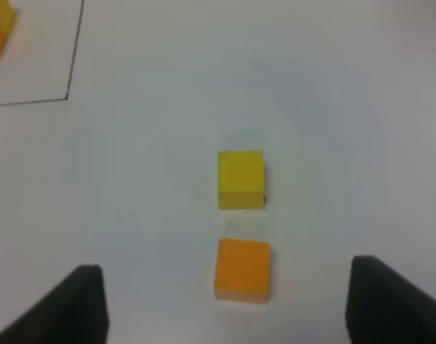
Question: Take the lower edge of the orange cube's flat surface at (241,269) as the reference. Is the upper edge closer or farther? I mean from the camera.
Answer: farther

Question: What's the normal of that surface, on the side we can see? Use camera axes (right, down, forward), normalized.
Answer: x=-0.01, y=-0.45, z=-0.89

